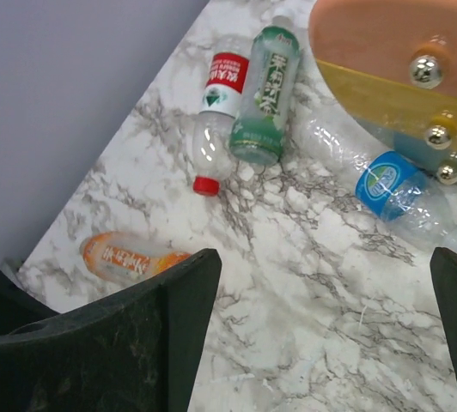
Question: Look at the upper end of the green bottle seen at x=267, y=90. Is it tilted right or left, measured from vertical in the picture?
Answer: Right

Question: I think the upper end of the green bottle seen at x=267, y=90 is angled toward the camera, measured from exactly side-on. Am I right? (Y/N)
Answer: N

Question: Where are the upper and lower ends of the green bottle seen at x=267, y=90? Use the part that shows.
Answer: x=283, y=10 and x=253, y=163

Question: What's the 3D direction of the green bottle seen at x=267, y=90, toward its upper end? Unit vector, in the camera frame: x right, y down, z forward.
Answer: (0.19, -0.96, 0.22)

